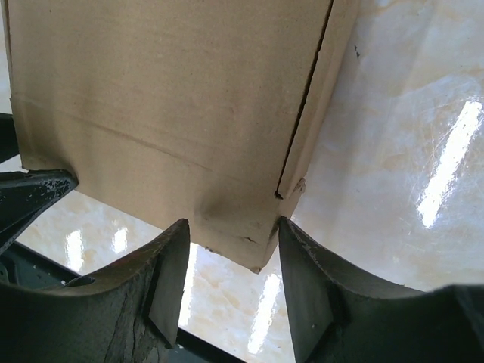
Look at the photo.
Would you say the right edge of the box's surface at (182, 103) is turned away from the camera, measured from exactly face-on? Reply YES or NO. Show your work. Normal (right, down, forward): x=-0.39, y=0.32, z=-0.86
Result: NO
